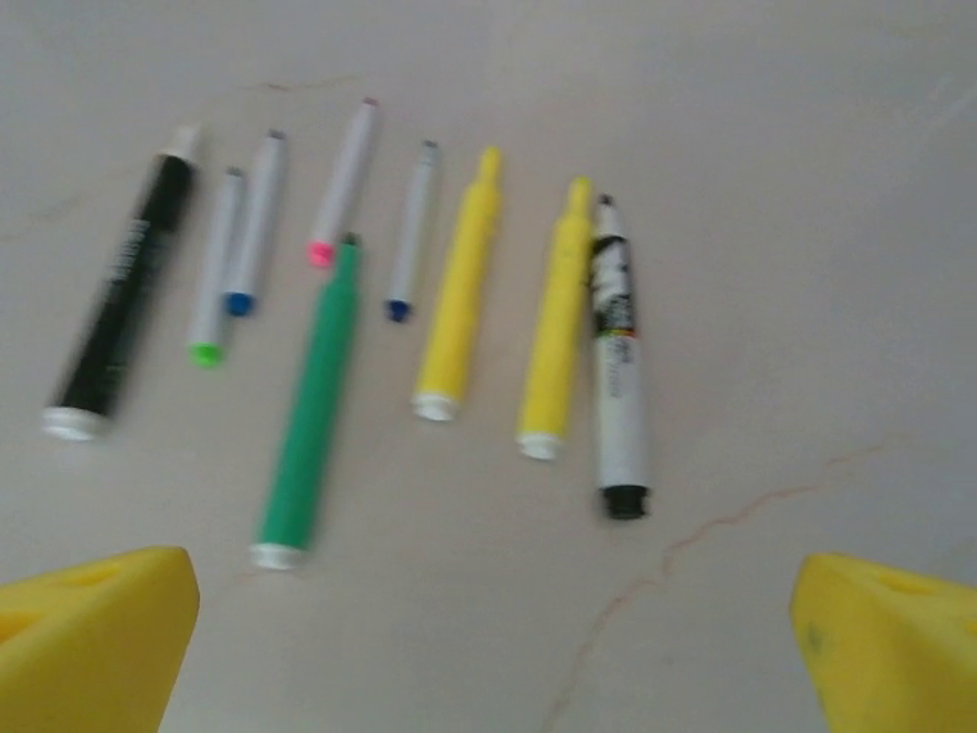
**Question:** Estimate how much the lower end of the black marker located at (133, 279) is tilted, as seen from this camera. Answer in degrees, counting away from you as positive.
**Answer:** -26

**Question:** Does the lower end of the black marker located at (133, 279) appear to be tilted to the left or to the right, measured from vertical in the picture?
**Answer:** Left.

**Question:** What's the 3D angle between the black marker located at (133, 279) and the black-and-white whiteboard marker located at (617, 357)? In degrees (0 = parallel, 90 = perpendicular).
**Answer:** 3°.

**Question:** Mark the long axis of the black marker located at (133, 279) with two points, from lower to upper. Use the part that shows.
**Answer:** (73, 440) and (192, 123)

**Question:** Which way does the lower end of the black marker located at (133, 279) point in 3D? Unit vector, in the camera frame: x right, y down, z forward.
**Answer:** (-0.08, 0.91, -0.40)

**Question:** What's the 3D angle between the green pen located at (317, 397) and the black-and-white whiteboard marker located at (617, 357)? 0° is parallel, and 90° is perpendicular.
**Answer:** 4°.

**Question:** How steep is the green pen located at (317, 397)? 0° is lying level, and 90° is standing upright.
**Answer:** 0°.

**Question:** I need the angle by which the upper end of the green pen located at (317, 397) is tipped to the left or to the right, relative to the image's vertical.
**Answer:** 13° right.

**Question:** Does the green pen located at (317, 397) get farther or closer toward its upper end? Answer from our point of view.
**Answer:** Farther.

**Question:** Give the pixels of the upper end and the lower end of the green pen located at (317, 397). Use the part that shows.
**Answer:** (355, 235) and (278, 569)

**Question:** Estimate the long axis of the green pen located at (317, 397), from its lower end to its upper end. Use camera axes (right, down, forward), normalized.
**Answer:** (0.10, -0.91, 0.41)

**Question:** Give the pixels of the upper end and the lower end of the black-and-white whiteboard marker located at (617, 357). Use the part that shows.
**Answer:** (606, 195) and (627, 519)

